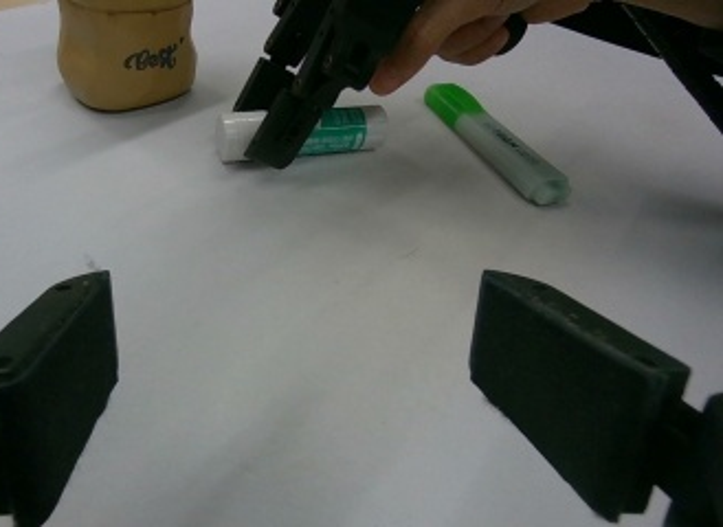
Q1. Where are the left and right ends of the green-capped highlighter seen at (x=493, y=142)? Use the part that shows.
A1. (x=430, y=85) and (x=560, y=204)

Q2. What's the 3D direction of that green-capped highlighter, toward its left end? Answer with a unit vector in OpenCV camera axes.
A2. (-0.42, -0.72, 0.56)

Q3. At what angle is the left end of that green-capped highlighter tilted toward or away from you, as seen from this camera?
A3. Away by 37 deg.

